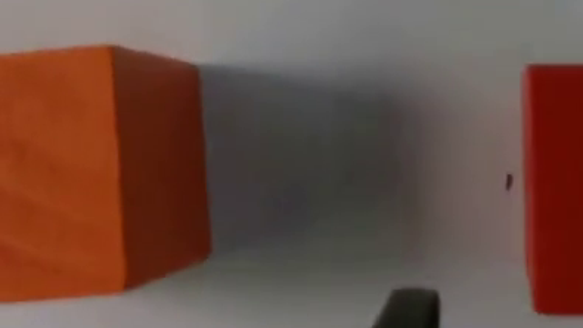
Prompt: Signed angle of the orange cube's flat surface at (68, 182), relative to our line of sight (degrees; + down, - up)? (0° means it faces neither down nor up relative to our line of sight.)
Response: 2

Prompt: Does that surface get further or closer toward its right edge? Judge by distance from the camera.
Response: Closer.

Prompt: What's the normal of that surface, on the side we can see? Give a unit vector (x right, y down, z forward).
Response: x=-0.22, y=0.02, z=-0.98

